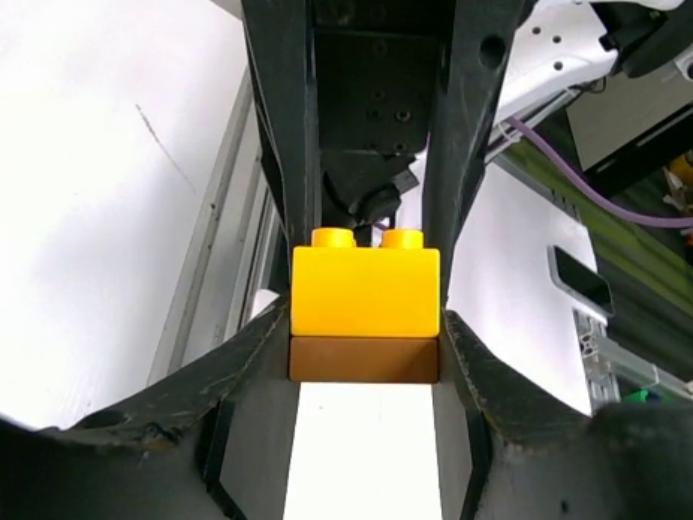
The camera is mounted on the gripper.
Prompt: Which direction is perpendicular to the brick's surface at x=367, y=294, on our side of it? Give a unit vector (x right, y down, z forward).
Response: [-0.04, -0.22, -0.97]

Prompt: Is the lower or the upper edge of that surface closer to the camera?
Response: The lower edge

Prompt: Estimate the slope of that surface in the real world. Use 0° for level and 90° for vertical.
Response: 43 degrees

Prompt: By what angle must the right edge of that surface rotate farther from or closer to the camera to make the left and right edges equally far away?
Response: 0 degrees

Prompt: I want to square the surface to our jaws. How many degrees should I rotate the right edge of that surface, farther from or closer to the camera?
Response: Turn it 2 degrees closer to the camera

